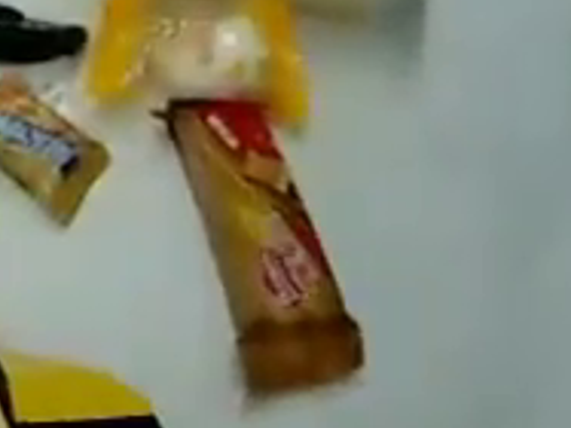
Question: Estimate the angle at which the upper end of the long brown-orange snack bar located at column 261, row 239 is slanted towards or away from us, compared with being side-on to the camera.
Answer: 19 degrees away

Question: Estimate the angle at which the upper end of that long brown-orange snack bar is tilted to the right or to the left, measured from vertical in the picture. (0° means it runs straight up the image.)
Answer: 21 degrees left

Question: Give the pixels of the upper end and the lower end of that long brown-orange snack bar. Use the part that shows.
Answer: column 196, row 87 and column 314, row 395

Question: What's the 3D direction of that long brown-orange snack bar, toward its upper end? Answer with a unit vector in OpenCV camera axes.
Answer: x=-0.41, y=-0.85, z=0.33

